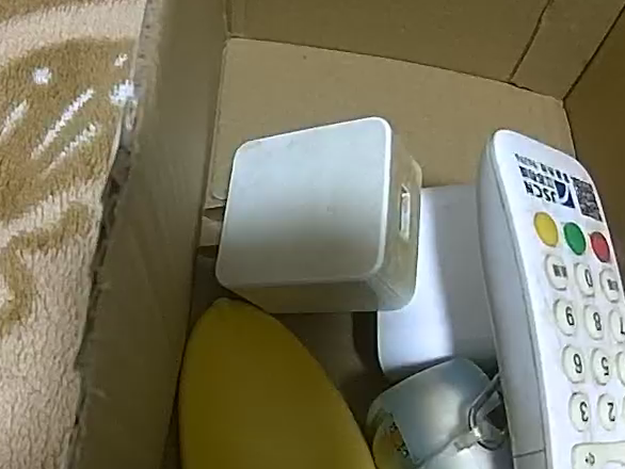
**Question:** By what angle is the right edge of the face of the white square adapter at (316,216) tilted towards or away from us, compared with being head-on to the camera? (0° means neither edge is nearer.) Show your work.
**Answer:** Normal (right, down, forward): [-0.47, -0.36, -0.81]
Result: 30° towards us.

